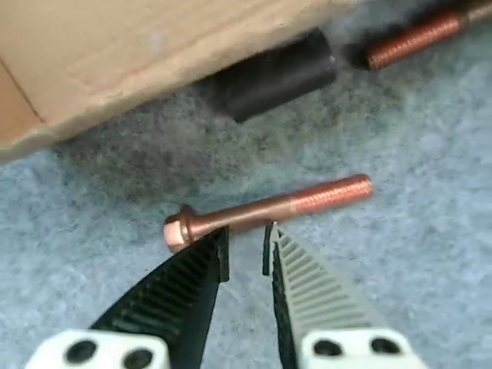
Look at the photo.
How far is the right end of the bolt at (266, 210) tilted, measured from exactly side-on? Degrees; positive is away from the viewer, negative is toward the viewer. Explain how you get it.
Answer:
Ends: right (373, 186); left (163, 234)
Axis, left to right (right, down, forward): [0.97, -0.23, -0.10]
Result: -4
